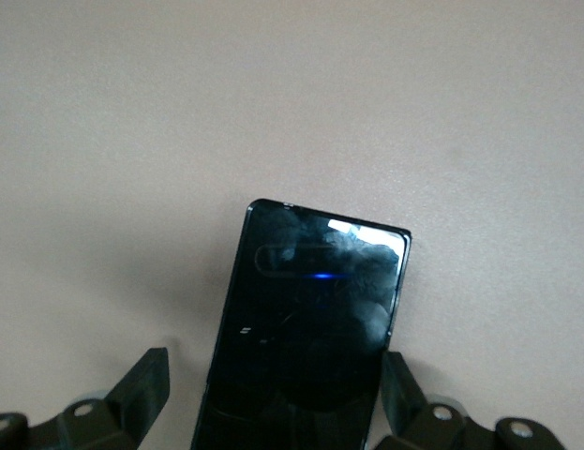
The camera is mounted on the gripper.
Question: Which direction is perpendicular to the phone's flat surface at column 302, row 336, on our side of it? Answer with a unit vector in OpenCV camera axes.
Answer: [-0.09, -0.03, -1.00]

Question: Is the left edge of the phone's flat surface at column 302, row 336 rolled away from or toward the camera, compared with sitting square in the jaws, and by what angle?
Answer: 4 degrees away.

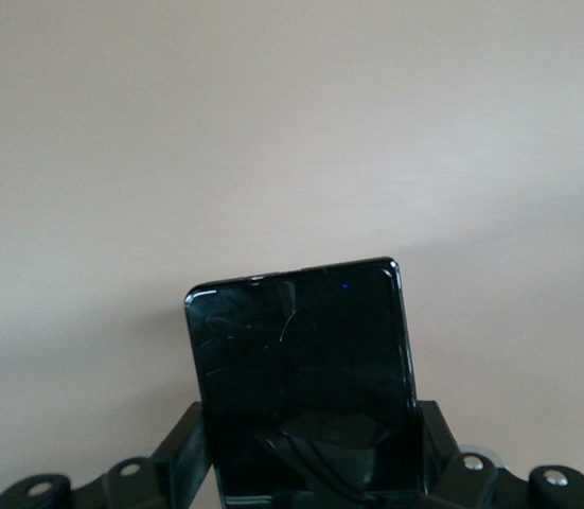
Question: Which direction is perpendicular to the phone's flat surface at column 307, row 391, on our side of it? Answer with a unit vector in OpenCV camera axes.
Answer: [-0.17, 0.07, -0.98]

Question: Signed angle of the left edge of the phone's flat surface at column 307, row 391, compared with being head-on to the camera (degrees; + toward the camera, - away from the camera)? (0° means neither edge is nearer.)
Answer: -8

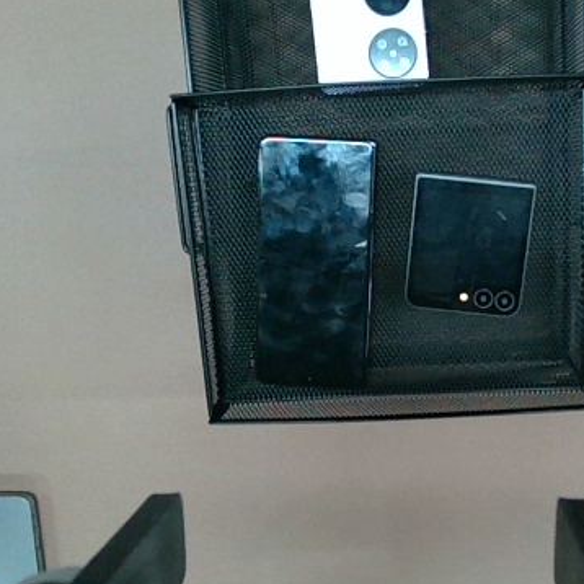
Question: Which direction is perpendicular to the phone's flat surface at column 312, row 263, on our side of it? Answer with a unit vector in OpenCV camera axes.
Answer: [-0.23, 0.21, -0.95]

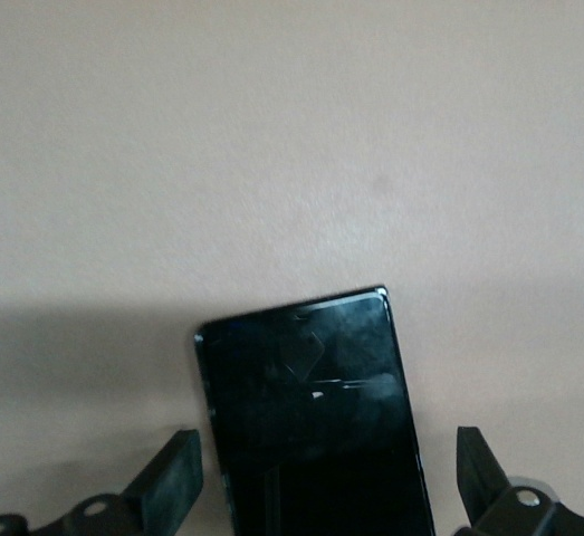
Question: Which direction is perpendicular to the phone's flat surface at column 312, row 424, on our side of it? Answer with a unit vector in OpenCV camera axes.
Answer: [0.10, -0.05, -0.99]

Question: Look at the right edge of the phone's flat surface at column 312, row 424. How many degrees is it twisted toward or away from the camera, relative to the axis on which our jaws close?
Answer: 15 degrees away.

